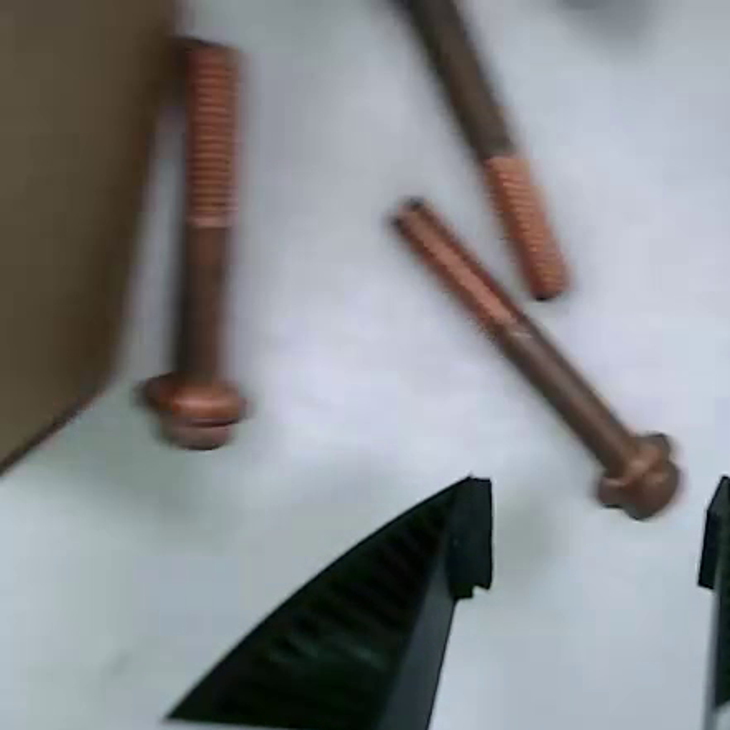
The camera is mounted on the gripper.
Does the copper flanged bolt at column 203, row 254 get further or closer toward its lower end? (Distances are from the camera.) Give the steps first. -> Ends: lower column 192, row 449; upper column 215, row 45
Axis, upper to lower (right, down, forward): x=-0.14, y=0.91, z=0.39
Result: Further
